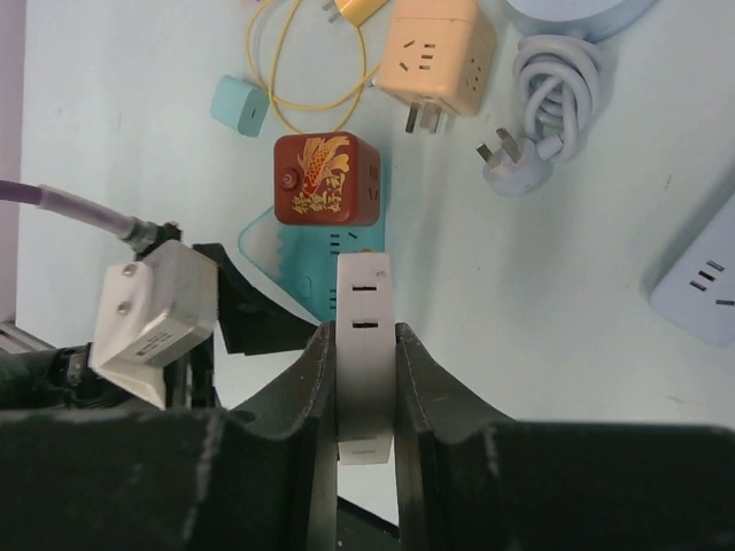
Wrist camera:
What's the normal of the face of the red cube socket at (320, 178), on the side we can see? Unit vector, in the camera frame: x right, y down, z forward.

x=-0.28, y=0.07, z=-0.96

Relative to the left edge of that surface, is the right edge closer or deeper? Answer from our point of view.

closer

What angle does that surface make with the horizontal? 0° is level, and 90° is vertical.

14°

